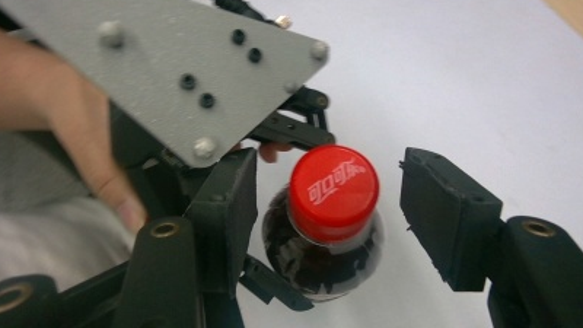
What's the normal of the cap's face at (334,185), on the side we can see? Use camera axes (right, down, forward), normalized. x=-0.02, y=-0.31, z=-0.95
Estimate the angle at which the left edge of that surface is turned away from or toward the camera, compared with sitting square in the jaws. 0°
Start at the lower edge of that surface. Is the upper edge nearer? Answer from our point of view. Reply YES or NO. NO
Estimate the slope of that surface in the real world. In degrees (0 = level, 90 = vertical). 6°
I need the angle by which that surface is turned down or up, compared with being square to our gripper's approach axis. up by 38°
